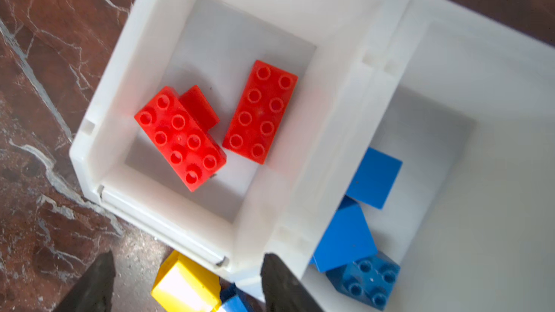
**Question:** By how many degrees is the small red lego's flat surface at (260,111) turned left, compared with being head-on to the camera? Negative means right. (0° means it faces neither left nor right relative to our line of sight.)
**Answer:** -9

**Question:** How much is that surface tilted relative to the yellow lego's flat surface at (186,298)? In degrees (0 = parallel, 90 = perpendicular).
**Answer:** 1°

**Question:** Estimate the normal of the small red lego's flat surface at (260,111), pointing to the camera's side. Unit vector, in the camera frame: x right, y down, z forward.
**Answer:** [0.21, 0.17, -0.96]

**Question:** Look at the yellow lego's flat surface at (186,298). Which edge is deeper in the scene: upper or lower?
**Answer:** lower

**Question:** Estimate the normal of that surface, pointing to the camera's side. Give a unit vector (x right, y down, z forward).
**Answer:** [0.22, 0.15, -0.96]

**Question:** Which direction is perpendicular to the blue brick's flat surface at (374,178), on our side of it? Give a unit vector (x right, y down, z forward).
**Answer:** [0.24, 0.15, -0.96]

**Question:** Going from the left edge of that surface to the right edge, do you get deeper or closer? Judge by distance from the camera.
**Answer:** deeper

